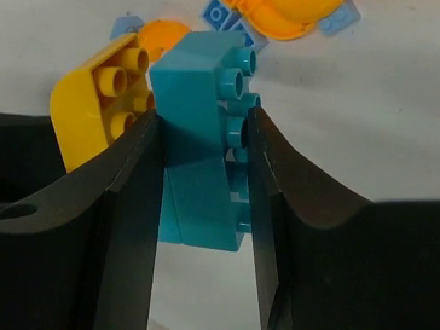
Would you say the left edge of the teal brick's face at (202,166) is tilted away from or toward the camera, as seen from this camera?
Away
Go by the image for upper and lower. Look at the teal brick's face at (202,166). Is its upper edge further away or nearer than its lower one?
Nearer
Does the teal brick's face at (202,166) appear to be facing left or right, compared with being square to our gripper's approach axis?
Left
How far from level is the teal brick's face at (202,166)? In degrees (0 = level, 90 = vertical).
23 degrees
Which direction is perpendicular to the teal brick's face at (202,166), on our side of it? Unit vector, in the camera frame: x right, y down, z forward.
x=-0.28, y=0.49, z=-0.82
